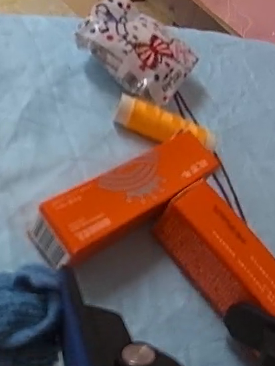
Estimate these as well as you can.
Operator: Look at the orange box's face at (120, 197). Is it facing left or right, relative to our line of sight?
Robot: Right.
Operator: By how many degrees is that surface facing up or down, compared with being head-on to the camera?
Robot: 35° up.
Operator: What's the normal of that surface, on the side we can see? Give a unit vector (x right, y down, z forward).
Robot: [0.37, -0.57, -0.74]
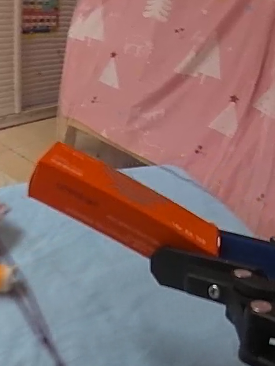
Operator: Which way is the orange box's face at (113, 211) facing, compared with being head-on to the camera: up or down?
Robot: Down.
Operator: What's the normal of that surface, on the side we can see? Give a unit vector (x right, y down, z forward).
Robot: [-0.18, 0.44, -0.88]
